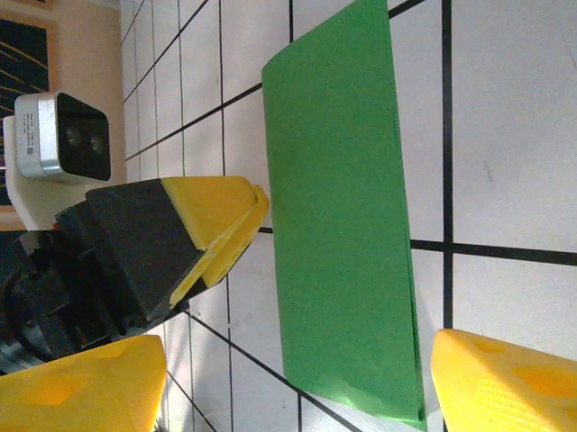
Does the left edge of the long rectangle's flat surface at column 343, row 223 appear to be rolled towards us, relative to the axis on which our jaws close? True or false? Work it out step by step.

Normal (right, down, forward): x=-0.82, y=0.04, z=-0.57
Line between the fingertips: x=1.00, y=-0.02, z=-0.01
Result: False

